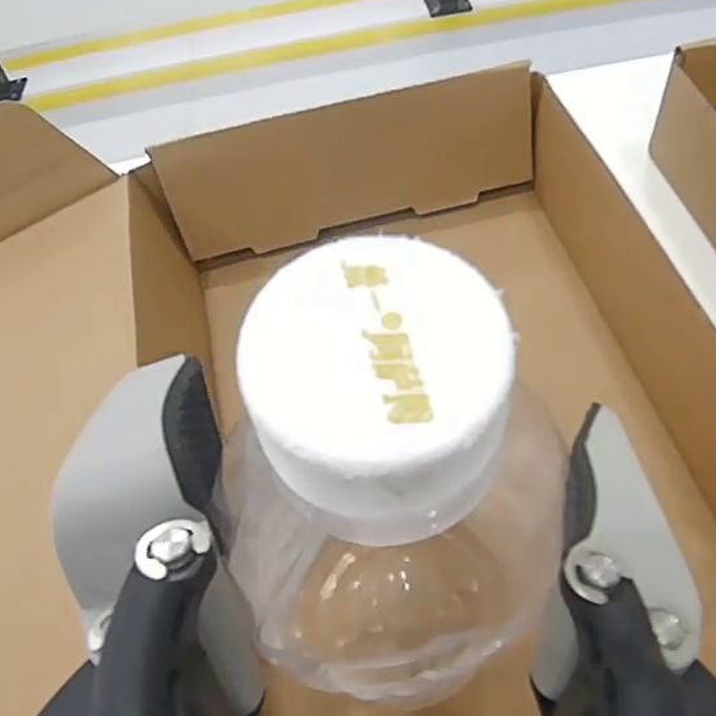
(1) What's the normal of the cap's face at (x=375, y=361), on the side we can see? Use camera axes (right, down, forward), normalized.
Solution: [-0.05, -0.57, -0.82]
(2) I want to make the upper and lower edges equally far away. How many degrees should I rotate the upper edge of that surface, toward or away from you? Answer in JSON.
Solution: {"turn": "toward", "degrees": 35}
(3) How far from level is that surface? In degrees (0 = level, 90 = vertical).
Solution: 5°
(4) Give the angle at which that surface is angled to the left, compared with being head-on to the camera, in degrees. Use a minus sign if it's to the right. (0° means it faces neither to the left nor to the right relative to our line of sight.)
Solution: 2
